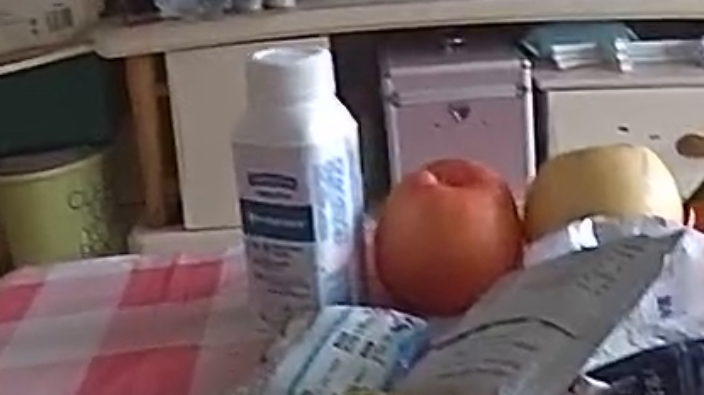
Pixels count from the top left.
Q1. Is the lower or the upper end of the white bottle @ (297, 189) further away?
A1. the lower end

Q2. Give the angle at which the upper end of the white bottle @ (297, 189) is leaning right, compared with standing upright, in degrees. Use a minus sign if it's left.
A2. 1

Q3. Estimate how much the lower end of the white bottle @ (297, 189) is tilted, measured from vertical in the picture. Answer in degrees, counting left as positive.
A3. -5

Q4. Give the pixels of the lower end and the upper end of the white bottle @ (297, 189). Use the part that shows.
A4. (311, 332) and (284, 46)

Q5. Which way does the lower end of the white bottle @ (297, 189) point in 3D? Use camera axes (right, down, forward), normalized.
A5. (0.07, 0.97, 0.25)

